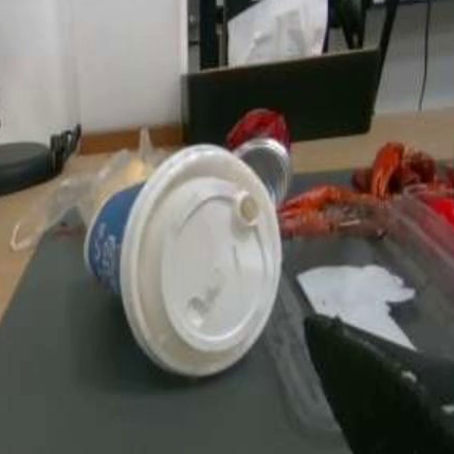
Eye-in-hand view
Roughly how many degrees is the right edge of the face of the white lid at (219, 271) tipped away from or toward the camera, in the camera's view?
away by 31°
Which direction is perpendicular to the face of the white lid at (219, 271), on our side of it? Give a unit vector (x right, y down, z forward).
(0.52, 0.03, -0.85)
